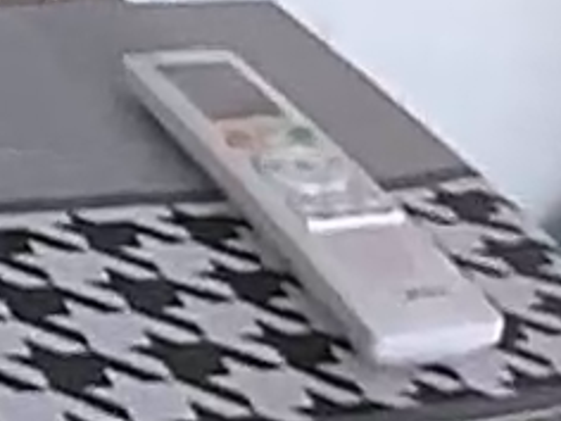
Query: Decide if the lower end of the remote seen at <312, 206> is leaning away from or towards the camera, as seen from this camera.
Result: Towards the camera
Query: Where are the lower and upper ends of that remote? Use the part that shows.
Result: <476, 382> and <138, 38>
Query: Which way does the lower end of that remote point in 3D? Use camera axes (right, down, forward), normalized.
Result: (0.50, 0.48, -0.72)
